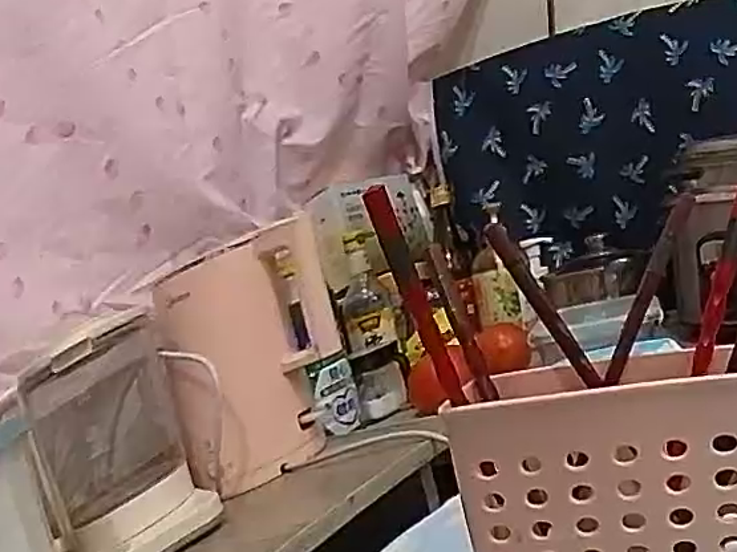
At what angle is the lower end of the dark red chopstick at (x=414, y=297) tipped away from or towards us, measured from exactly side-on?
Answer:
18° away
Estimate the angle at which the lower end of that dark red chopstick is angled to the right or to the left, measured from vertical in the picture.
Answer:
23° right
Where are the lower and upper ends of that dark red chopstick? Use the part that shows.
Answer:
(x=462, y=407) and (x=370, y=187)
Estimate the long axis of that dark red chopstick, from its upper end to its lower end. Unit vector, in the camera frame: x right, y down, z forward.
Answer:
[0.43, 0.87, 0.26]
